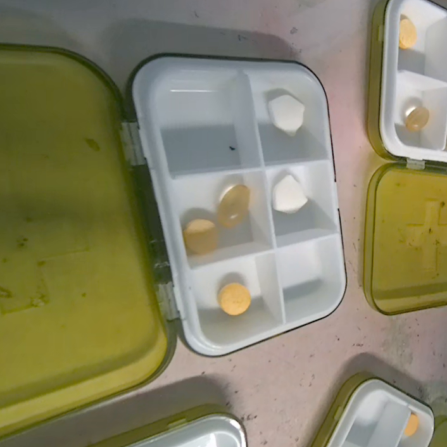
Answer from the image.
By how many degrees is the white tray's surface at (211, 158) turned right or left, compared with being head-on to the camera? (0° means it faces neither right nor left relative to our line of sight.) 15 deg right
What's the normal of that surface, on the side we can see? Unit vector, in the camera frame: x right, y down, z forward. x=0.28, y=0.12, z=-0.95
